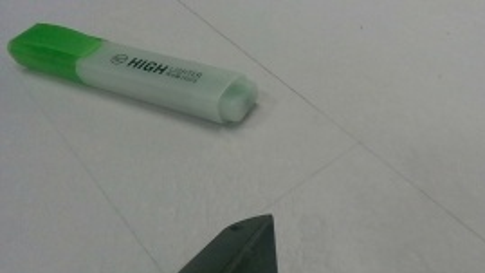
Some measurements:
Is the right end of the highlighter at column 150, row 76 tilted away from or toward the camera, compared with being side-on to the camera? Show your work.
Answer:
Ends: right column 255, row 104; left column 8, row 38
Axis, left to right (right, down, forward): [0.83, 0.22, -0.52]
Result: Toward
